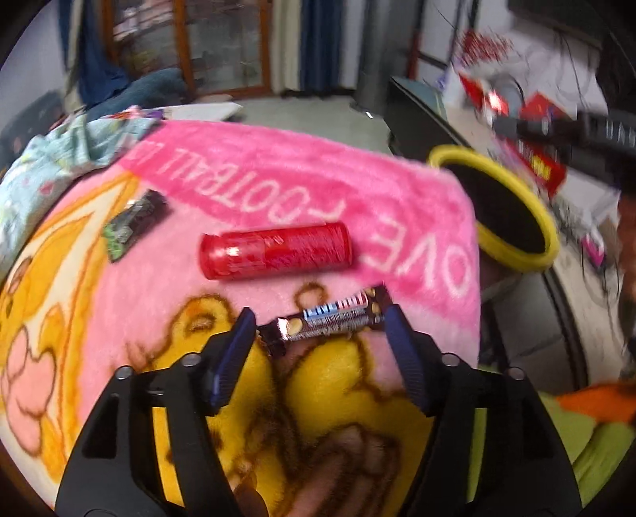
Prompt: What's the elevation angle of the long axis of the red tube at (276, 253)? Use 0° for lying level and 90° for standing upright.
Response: 0 deg

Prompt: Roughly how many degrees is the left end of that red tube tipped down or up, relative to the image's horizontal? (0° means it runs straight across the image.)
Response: down by 6 deg

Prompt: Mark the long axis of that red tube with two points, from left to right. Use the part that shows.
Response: (198, 261) and (355, 245)

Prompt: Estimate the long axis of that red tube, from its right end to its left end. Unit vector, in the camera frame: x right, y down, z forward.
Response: [-0.99, 0.10, -0.11]

